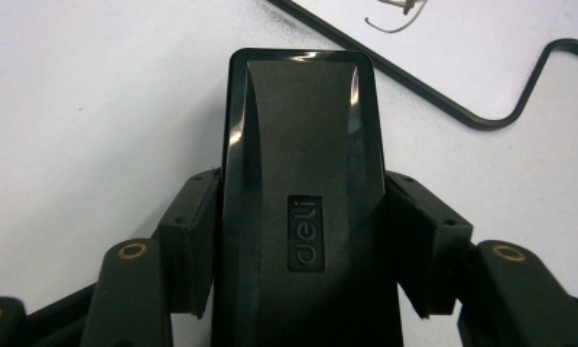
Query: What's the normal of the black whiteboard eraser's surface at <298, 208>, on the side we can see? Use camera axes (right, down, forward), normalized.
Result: (0.08, -0.30, -0.95)
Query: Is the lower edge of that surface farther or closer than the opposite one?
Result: closer
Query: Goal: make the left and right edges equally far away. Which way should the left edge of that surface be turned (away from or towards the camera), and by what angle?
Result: turn it 7 deg away from the camera
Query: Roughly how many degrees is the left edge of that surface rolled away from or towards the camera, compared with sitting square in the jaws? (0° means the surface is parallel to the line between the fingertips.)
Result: 2 deg towards
